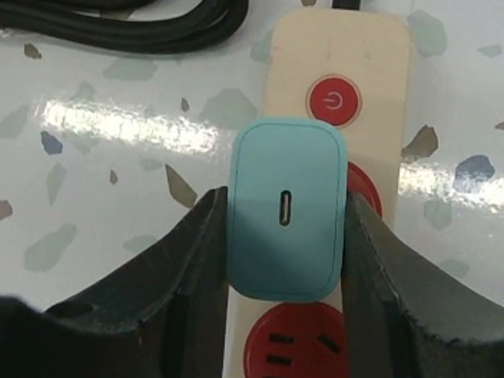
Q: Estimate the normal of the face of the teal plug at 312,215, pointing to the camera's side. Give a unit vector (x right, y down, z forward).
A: (-0.19, 0.00, -0.98)
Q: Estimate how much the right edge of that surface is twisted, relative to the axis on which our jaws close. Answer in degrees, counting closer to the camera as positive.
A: 7
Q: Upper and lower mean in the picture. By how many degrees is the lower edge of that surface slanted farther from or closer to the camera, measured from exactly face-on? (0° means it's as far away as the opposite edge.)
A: 3° farther
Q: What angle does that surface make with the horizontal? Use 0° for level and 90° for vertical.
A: 3°
